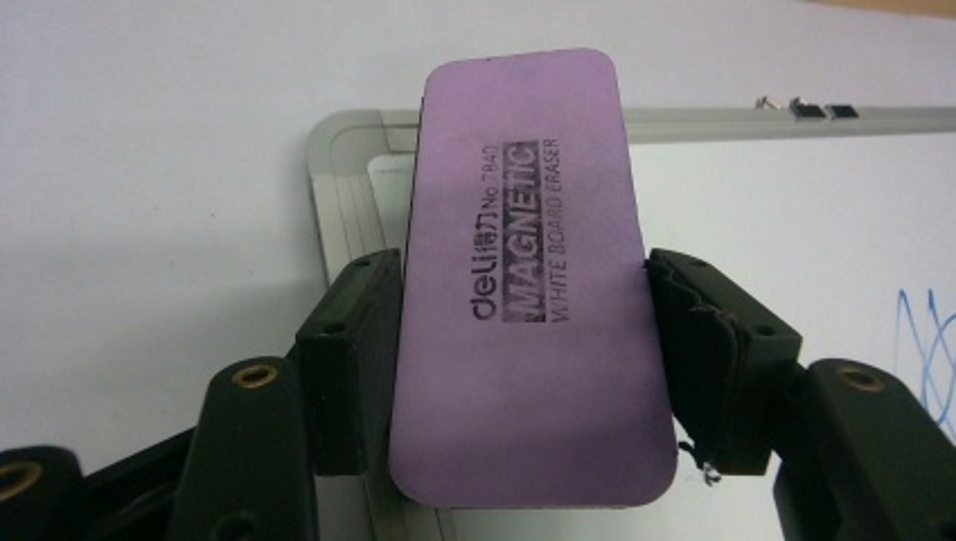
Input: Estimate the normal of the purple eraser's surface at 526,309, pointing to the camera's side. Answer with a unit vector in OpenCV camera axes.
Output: x=-0.10, y=-0.41, z=-0.91
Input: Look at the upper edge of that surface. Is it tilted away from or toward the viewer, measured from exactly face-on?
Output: away from the viewer
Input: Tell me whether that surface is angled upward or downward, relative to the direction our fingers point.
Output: upward
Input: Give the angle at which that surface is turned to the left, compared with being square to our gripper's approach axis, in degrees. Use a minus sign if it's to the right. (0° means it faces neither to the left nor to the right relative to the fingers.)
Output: 7
